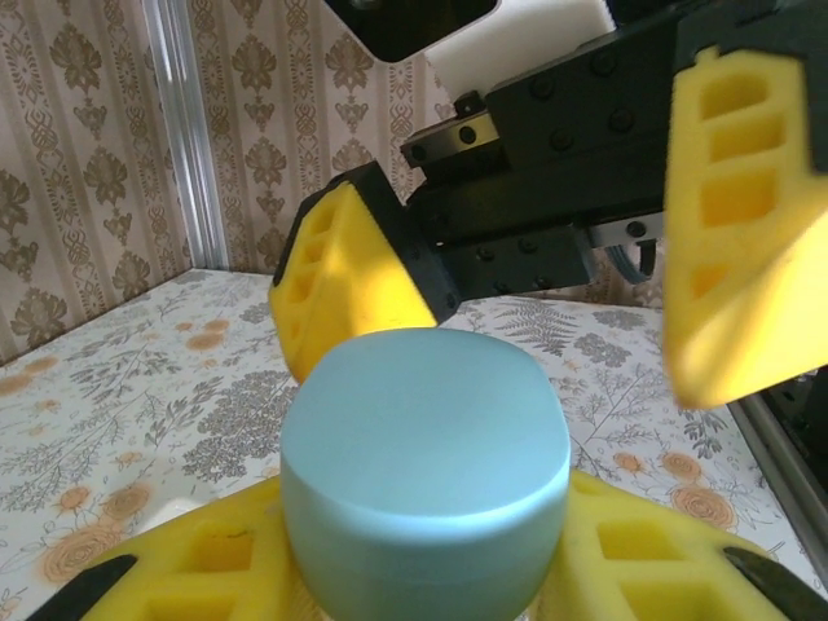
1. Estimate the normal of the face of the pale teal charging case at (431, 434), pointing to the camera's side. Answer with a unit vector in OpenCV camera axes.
x=0.00, y=-0.86, z=-0.52
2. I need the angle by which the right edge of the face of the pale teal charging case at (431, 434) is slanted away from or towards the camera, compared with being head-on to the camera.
Away from the camera by 1 degree.
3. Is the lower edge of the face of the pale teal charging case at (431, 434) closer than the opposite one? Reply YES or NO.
YES
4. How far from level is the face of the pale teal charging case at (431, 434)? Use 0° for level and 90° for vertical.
7 degrees.
